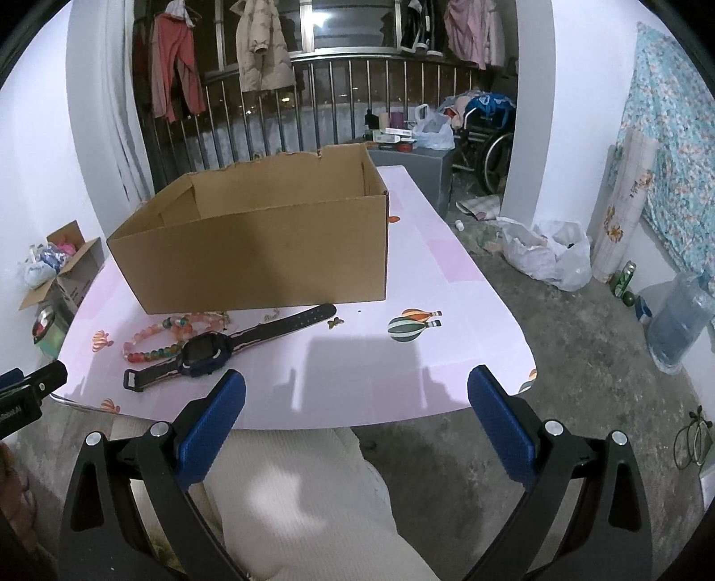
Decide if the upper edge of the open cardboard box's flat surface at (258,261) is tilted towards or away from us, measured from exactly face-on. Towards.
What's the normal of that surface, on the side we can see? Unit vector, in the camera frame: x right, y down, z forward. x=0.05, y=0.68, z=-0.73
